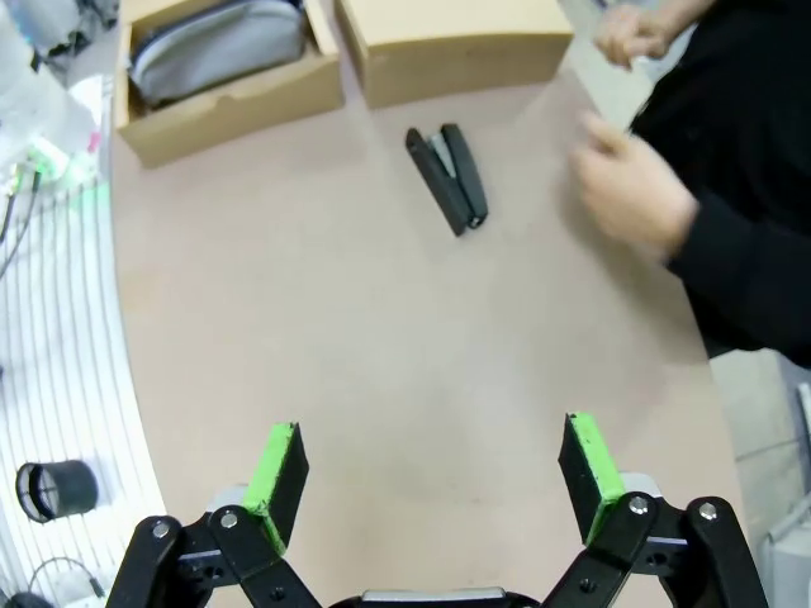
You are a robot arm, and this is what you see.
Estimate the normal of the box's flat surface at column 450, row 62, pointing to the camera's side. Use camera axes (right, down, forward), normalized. x=0.29, y=0.92, z=-0.26
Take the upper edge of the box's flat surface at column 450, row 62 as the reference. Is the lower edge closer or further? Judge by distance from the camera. Further.
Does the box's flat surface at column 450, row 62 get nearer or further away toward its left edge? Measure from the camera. Nearer.
